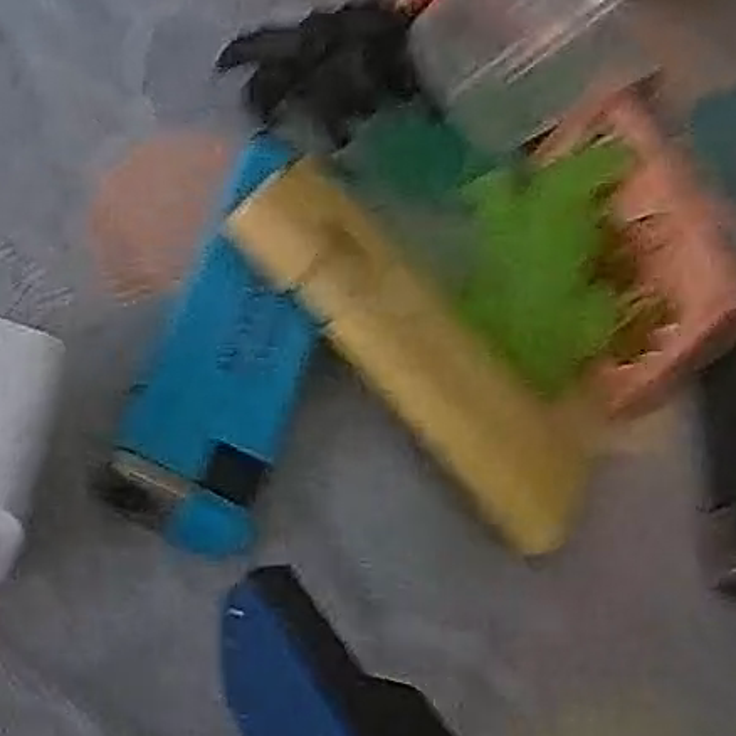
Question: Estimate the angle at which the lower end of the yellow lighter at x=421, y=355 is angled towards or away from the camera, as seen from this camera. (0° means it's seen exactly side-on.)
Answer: away by 11 degrees

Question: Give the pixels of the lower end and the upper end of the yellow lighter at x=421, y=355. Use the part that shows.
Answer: x=570, y=533 and x=260, y=184

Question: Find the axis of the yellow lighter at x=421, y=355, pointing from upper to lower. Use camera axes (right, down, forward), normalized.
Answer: x=0.68, y=0.72, z=0.16

